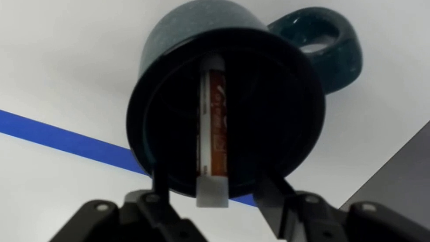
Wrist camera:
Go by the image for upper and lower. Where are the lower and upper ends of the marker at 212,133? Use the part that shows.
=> 213,207 and 211,58
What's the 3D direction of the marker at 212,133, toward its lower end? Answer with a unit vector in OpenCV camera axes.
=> x=0.02, y=0.97, z=-0.24
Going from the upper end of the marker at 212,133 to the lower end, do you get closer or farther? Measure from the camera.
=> closer
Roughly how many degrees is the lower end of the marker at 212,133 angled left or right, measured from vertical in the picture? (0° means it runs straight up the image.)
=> right by 1 deg
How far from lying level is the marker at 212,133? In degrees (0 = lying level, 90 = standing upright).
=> 45 deg
